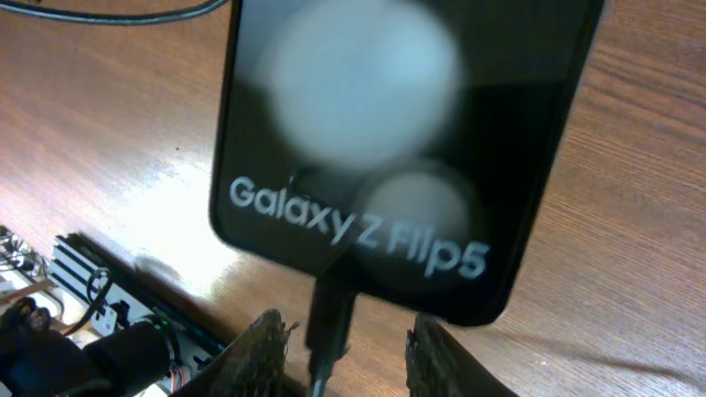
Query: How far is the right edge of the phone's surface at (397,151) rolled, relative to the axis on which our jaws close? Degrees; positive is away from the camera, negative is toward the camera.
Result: -16
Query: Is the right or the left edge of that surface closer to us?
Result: right
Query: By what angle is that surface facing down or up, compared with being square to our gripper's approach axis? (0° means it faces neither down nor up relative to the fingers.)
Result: up by 18 deg
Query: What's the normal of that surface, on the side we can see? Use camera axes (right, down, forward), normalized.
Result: x=-0.28, y=0.11, z=-0.95
